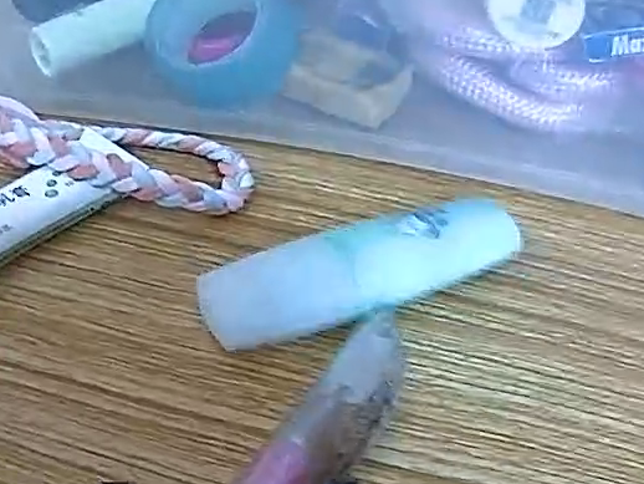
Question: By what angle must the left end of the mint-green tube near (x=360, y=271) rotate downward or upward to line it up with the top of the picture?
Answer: Turn it upward by 18°

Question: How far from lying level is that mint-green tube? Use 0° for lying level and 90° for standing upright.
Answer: 2°

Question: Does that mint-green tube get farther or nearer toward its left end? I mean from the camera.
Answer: Nearer

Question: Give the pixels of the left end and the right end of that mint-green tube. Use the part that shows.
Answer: (x=202, y=322) and (x=517, y=220)

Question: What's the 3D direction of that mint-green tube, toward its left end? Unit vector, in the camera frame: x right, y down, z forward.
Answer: (-0.91, 0.28, -0.32)

